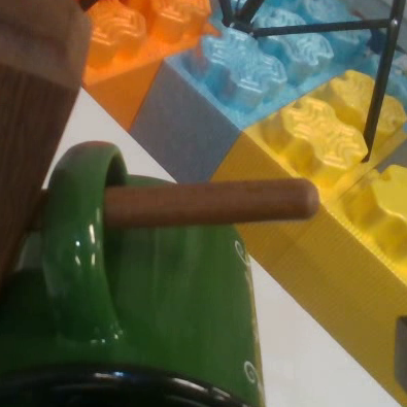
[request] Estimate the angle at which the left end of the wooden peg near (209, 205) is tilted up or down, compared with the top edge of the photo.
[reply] Down by 3°.
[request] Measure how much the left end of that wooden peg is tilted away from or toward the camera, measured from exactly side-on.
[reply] Away from the camera by 7°.
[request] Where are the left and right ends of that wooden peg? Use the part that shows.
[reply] (104, 210) and (319, 200)
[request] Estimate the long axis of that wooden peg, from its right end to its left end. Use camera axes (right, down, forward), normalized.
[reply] (-0.99, 0.04, 0.12)
